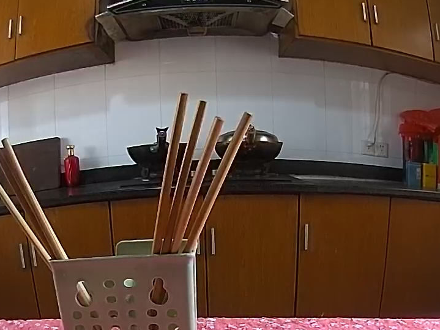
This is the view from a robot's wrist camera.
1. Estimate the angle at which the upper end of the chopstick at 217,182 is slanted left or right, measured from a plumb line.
right by 25 degrees
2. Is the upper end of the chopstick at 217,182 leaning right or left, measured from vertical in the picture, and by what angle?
right by 25 degrees
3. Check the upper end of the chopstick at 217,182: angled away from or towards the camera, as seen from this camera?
towards
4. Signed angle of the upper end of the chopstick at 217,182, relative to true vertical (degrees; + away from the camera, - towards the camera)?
-7
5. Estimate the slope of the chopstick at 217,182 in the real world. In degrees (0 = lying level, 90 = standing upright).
64 degrees
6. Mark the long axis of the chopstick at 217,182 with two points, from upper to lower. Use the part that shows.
250,113 and 186,252
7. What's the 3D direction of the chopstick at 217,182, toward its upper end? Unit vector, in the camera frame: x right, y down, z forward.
[0.41, -0.91, -0.11]
